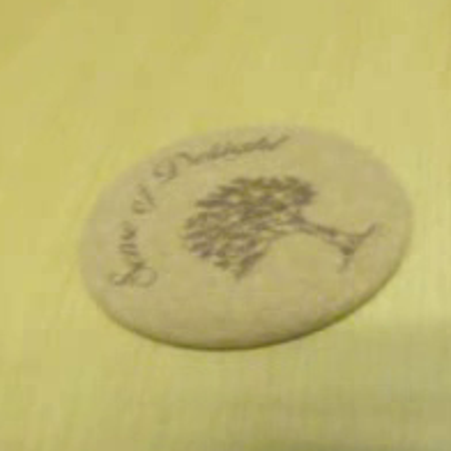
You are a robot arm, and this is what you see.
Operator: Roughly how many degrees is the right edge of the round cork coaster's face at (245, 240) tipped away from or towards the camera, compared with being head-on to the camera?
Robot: towards the camera by 10°
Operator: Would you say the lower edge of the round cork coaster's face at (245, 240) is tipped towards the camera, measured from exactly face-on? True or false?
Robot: true
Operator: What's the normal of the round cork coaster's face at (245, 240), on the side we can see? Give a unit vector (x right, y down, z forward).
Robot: [-0.15, -0.70, -0.70]
